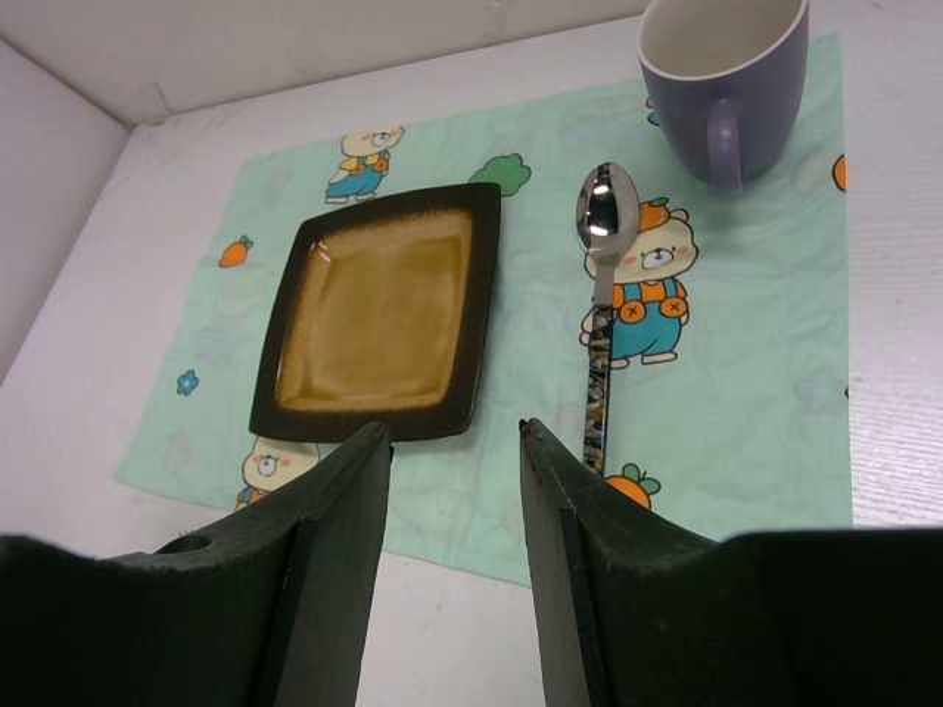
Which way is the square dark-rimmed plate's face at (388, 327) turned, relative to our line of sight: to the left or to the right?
to the left
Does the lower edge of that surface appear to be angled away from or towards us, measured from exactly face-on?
towards us
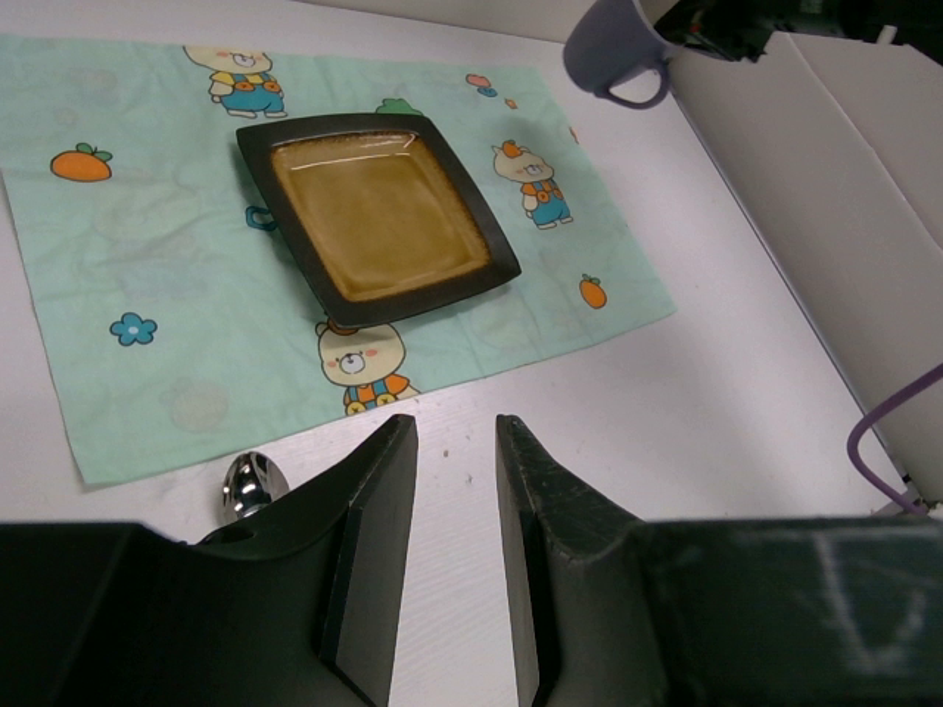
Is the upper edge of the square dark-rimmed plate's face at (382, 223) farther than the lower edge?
yes
